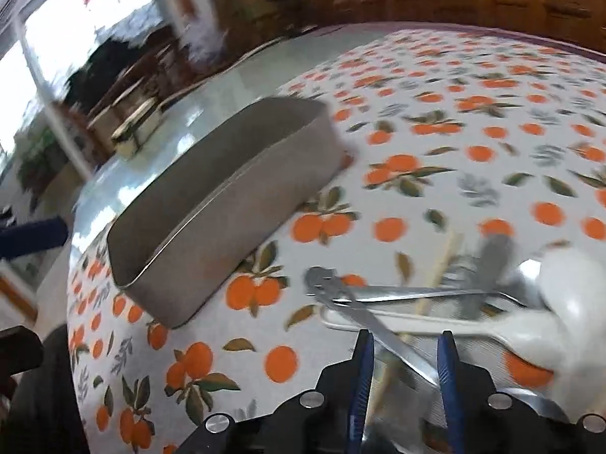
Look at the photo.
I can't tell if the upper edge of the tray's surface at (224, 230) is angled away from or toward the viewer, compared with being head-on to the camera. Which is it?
toward the viewer
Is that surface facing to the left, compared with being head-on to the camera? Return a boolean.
false
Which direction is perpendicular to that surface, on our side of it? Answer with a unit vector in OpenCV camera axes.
x=0.61, y=0.36, z=-0.70
